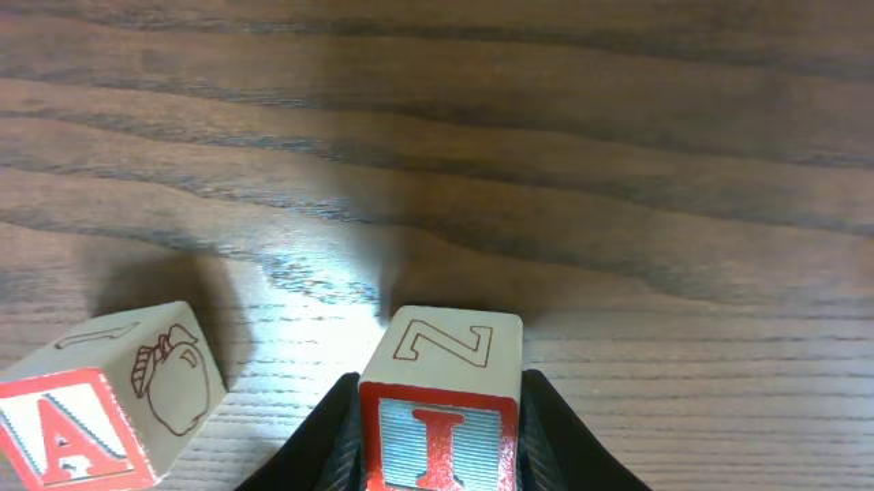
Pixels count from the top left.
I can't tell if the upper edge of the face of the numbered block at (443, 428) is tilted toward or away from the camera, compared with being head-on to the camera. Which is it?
toward the camera
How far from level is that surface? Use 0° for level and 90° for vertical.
5°
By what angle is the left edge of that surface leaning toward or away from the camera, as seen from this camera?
away from the camera by 6°
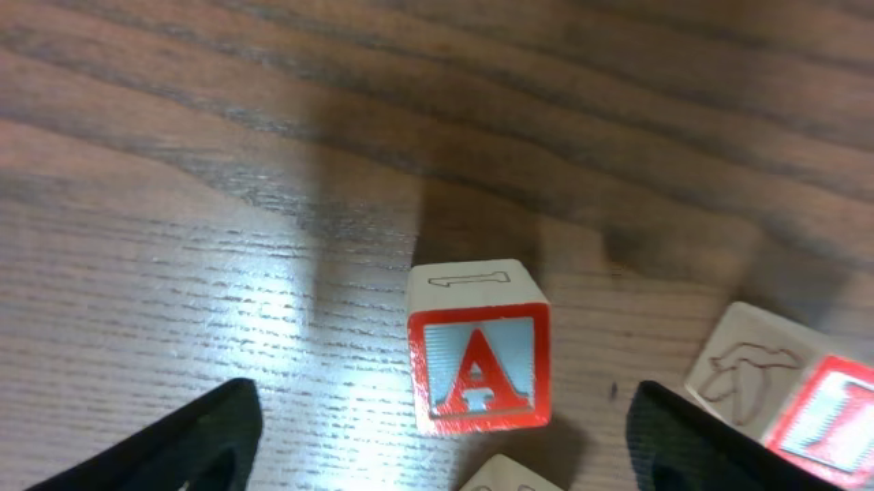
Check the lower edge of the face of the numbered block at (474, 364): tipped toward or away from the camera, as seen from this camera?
away from the camera
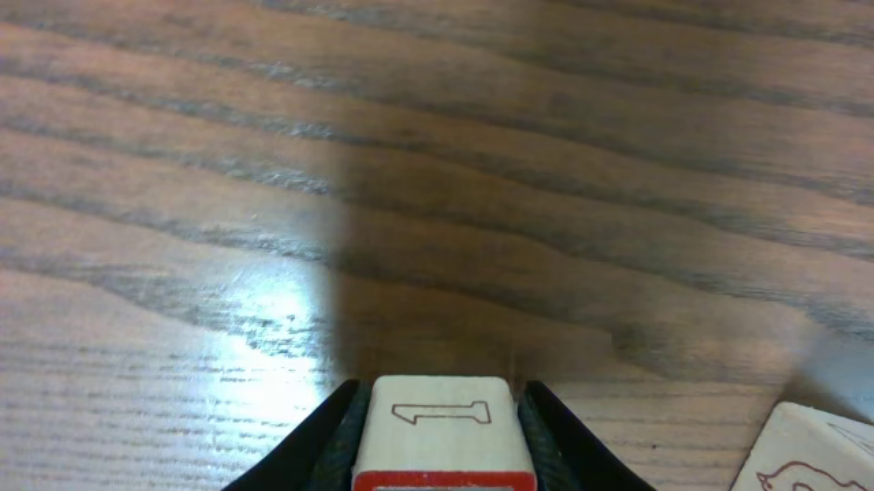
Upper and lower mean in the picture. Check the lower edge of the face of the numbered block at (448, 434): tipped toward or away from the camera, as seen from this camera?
toward the camera
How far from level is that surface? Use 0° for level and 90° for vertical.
85°
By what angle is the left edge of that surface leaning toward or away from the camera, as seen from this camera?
away from the camera by 3°
